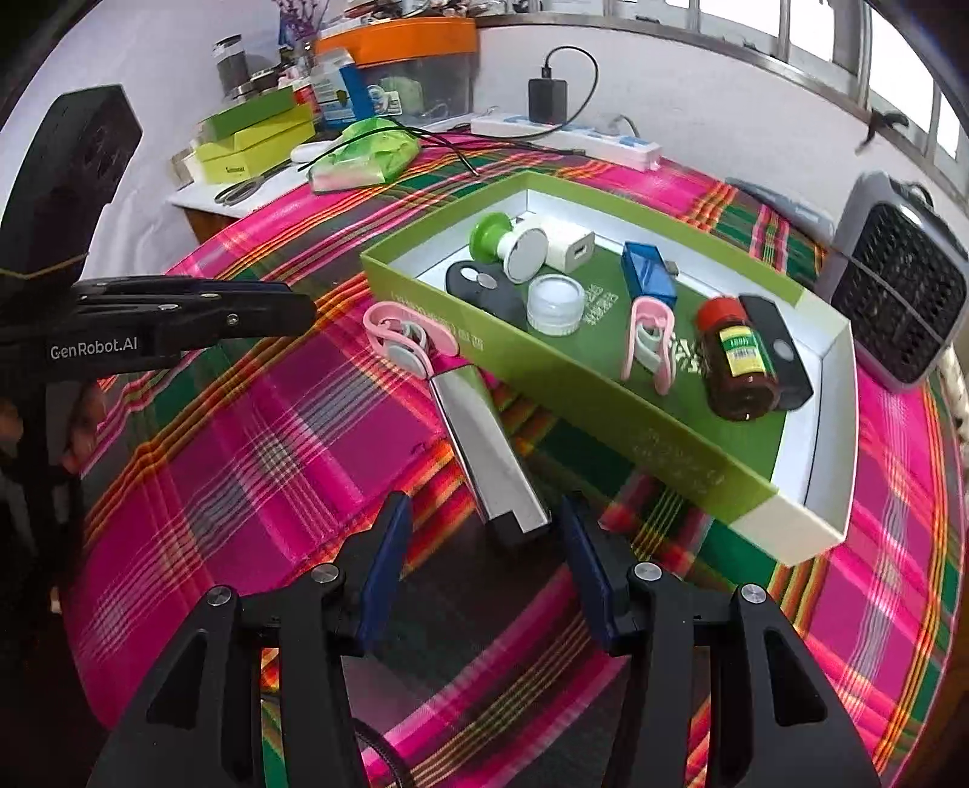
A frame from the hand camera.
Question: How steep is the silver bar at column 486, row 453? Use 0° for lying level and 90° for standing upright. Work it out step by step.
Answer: Ends: upper column 449, row 369; lower column 525, row 536
Axis, lower to upper (right, down, forward): x=-0.38, y=-0.79, z=0.48
Up: x=-0.05, y=-0.60, z=-0.80
Result: 6 degrees

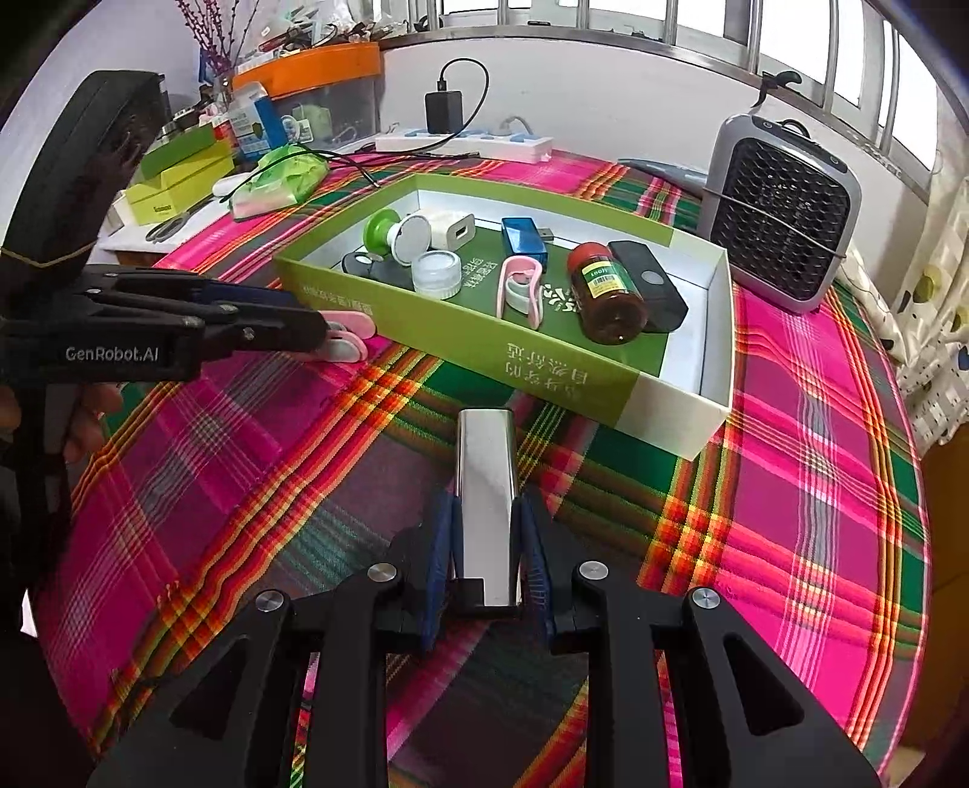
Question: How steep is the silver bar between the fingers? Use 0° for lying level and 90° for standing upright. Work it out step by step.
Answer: Ends: upper column 482, row 408; lower column 489, row 613
Axis, lower to upper (right, down, forward): x=-0.03, y=-0.77, z=0.64
Up: x=-0.01, y=-0.64, z=-0.77
Result: 0 degrees

